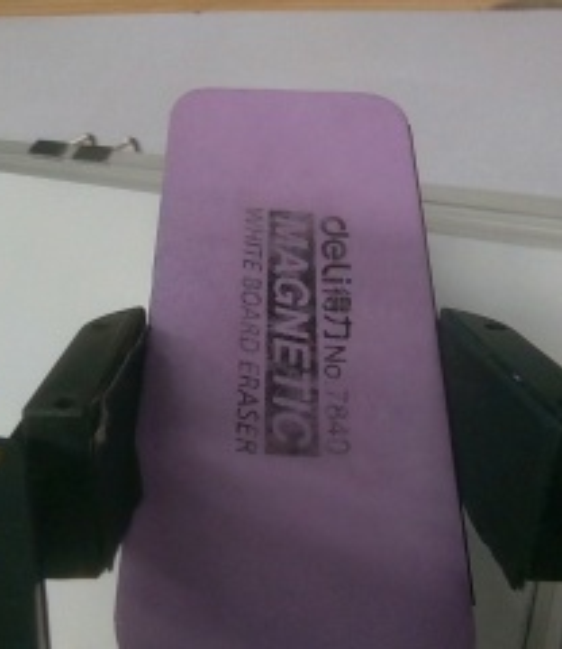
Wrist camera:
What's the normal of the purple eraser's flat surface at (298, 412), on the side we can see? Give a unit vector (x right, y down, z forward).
x=0.04, y=-0.41, z=-0.91
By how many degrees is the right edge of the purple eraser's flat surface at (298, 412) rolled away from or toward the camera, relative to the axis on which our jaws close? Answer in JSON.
{"direction": "toward", "degrees": 3}
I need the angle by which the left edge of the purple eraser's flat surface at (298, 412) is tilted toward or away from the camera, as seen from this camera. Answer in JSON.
{"direction": "toward", "degrees": 4}
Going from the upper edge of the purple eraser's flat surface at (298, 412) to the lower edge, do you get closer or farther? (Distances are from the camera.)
Closer.
